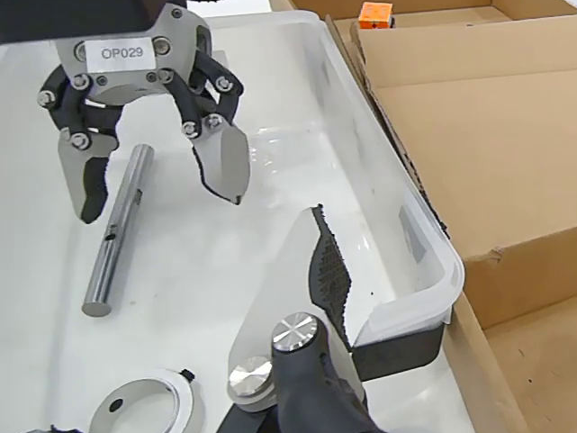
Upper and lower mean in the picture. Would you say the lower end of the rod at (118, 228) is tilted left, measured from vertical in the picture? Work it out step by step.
Ends: lower (90, 317); upper (146, 145)
Result: yep
